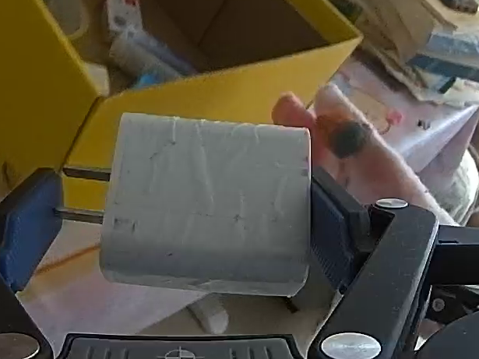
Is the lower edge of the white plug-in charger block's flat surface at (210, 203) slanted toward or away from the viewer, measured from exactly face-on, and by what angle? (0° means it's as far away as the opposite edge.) Toward the viewer by 18°.
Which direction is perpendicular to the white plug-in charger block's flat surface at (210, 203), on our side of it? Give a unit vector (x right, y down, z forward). x=0.08, y=-0.34, z=-0.94
